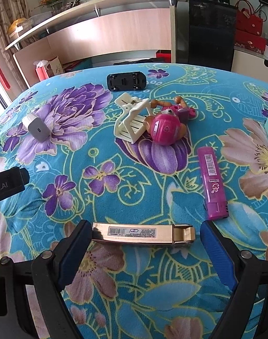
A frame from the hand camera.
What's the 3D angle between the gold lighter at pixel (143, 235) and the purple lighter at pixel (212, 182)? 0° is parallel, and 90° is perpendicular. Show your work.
Ends: right (195, 235); left (92, 230)
Axis, left to right (right, down, forward): (0.99, 0.01, -0.15)
Other ends: upper (203, 146); lower (219, 219)
Other axis, lower to upper: (0.05, -0.83, 0.56)
Result: 88 degrees

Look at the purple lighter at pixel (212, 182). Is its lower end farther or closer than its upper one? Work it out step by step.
Ends: lower (219, 219); upper (203, 146)
Axis, upper to lower (right, down, forward): (-0.05, 0.83, -0.56)
Result: closer

